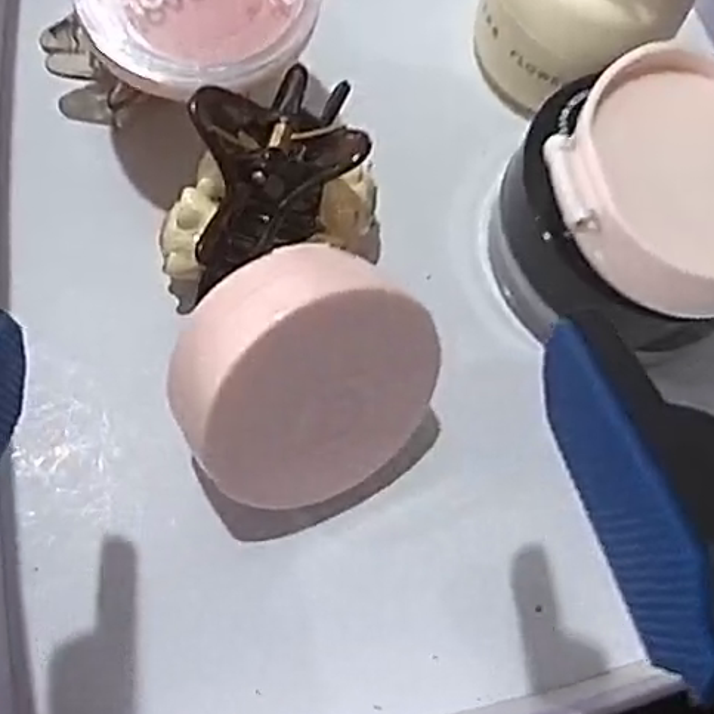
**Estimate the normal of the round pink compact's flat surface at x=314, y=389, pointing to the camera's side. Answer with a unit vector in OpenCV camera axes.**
(0.54, 0.50, -0.68)

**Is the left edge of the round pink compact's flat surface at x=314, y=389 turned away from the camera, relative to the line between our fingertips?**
No

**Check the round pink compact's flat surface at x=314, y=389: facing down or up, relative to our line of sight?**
Down

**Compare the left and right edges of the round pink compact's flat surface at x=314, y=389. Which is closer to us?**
The left edge

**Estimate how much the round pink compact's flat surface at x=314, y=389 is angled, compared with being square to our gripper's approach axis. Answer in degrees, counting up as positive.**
-1

